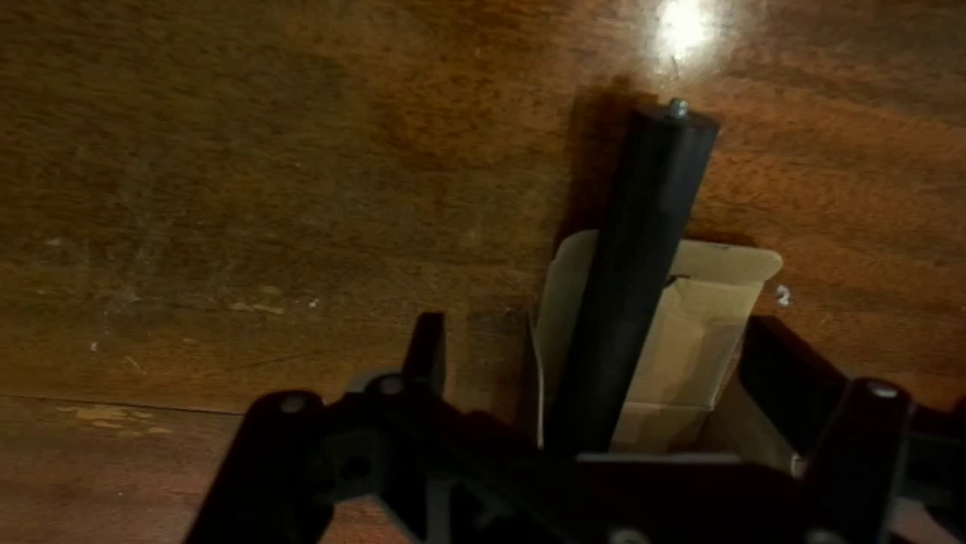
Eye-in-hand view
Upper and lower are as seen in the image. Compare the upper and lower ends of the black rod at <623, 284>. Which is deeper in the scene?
Lower
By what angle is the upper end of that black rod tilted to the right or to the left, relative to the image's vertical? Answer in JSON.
{"direction": "right", "degrees": 16}
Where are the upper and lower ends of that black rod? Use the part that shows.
<677, 99> and <571, 463>
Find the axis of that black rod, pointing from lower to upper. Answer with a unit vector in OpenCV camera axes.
x=0.12, y=-0.87, z=-0.48
